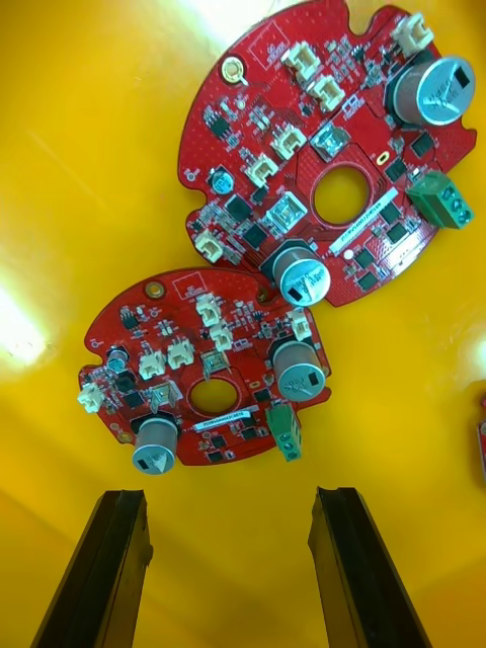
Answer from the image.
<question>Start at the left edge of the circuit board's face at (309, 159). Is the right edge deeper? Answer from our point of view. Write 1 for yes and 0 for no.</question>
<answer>1</answer>
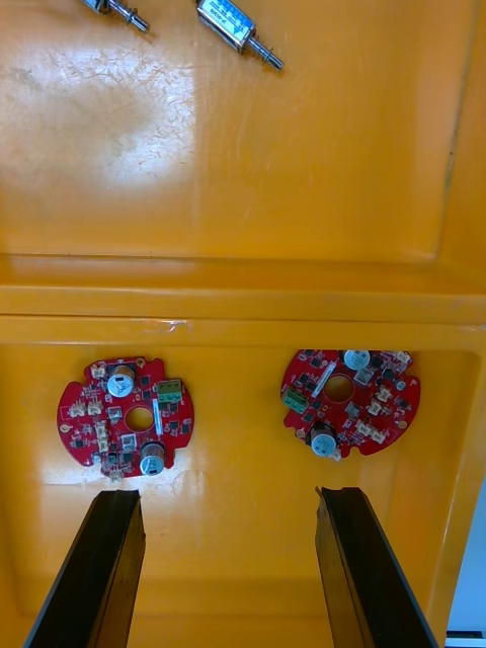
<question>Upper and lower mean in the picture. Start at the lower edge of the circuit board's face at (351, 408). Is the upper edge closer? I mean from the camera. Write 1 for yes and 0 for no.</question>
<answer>1</answer>
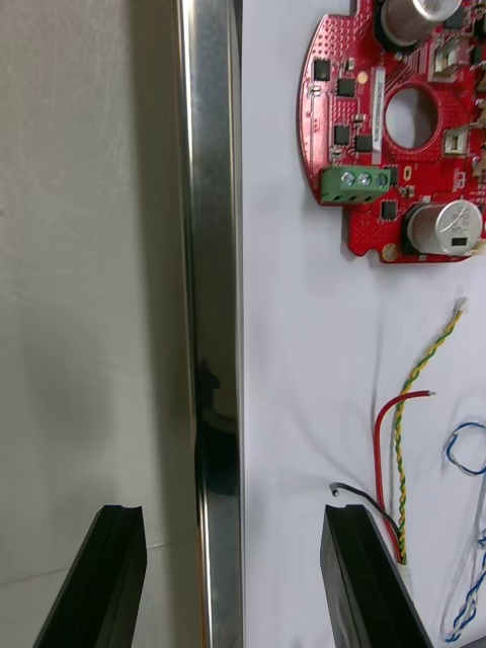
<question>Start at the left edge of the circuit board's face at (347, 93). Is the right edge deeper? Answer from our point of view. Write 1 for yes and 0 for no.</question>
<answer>1</answer>
